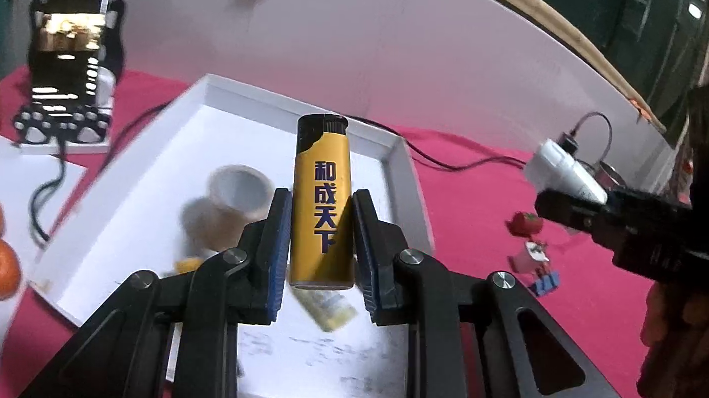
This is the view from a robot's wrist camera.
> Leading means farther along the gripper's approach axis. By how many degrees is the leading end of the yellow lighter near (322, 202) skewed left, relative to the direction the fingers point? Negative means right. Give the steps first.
Ends: upper (321, 114); lower (323, 289)
Axis, lower to upper (right, down, forward): [-0.06, -0.90, 0.43]
Fingers: [-0.12, -0.48, 0.87]
Result: 0
